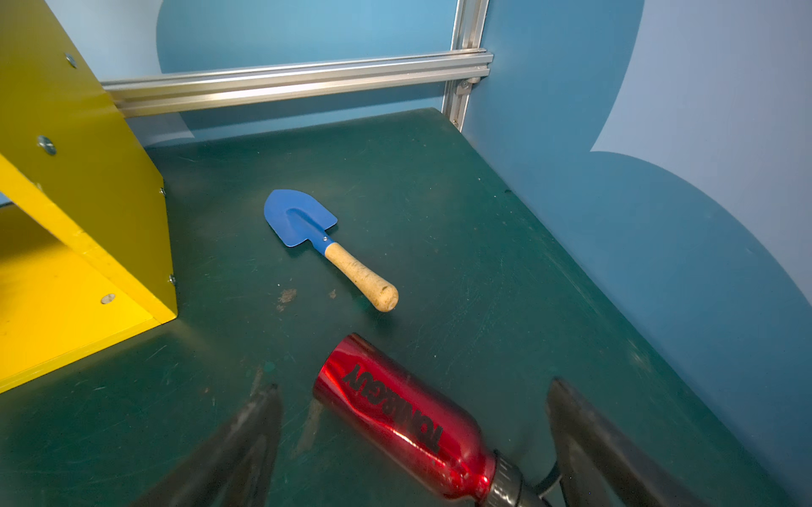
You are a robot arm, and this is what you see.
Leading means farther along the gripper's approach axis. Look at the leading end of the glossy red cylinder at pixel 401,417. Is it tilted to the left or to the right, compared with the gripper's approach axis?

To the left

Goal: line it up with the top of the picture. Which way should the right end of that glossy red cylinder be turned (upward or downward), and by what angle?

Turn it upward by 39°

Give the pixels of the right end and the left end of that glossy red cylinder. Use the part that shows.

490,488 and 327,358

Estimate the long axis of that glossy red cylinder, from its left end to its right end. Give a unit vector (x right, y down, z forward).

[0.84, 0.48, -0.24]

